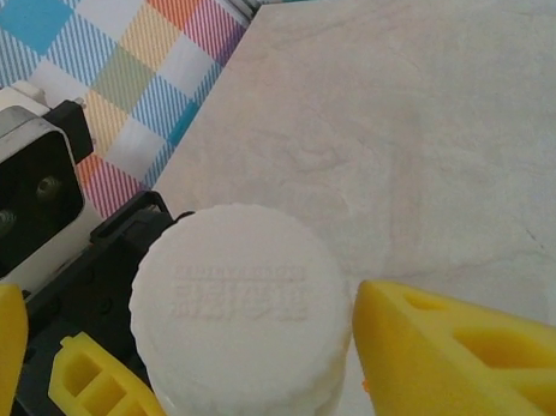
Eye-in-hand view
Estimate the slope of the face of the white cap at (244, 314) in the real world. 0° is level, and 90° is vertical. 36°
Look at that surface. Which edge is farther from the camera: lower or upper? upper
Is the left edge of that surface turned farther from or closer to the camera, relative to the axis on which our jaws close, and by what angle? farther by 8°
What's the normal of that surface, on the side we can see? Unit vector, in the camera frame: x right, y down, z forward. [0.01, -0.56, -0.83]
